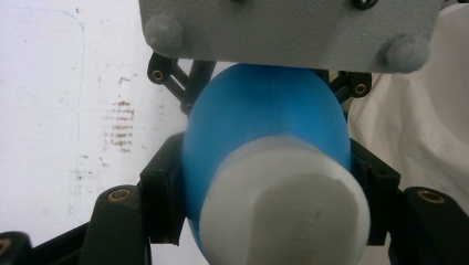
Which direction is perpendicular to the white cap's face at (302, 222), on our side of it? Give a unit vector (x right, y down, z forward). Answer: x=0.05, y=0.17, z=-0.98
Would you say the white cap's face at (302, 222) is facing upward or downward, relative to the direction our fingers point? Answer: Up
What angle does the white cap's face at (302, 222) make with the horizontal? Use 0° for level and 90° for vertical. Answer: 7°
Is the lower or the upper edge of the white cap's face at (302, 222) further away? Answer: Lower
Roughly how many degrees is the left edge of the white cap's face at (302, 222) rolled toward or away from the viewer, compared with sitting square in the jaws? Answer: 3° toward
